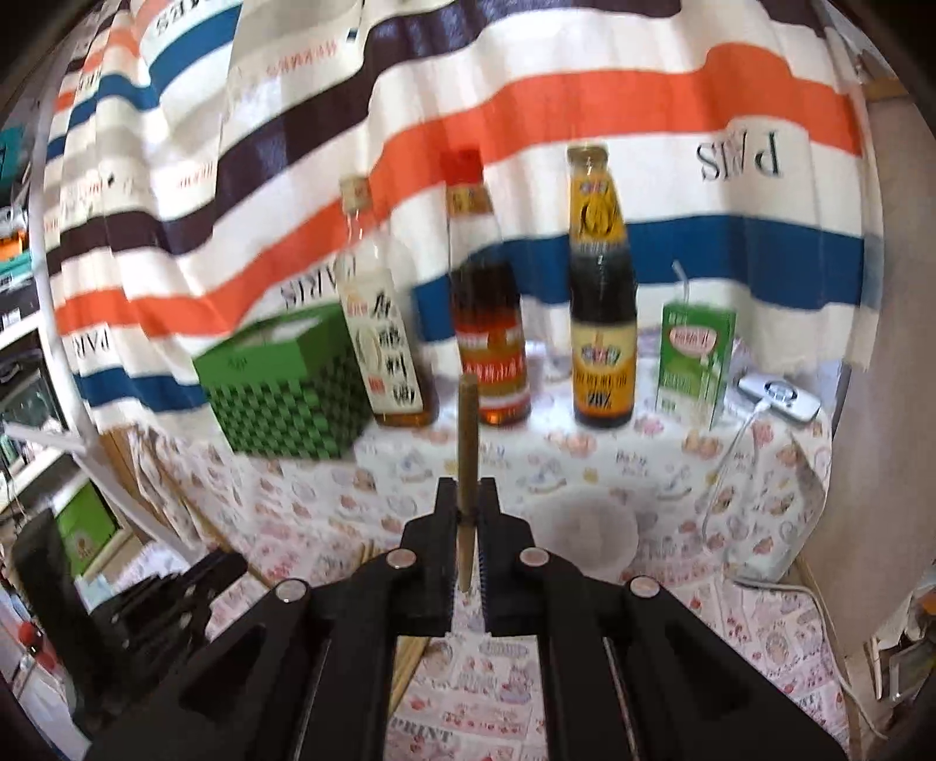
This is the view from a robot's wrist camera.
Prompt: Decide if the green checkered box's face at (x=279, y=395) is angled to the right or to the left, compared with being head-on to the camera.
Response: to the left

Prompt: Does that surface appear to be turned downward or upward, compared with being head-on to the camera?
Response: downward

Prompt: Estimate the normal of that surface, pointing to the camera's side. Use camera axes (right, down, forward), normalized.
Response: [-0.17, 0.46, -0.87]

